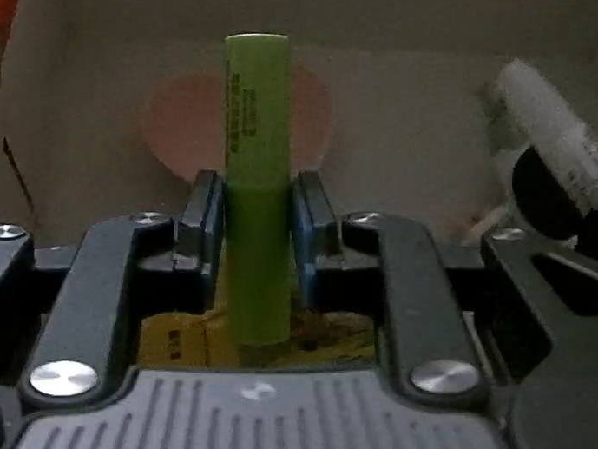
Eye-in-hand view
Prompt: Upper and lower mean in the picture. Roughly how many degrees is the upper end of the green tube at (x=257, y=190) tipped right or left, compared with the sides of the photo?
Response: 1° right

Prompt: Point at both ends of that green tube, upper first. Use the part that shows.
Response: (x=258, y=34) and (x=255, y=346)

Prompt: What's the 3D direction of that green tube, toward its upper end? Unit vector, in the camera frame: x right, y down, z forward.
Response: (0.00, -1.00, -0.04)

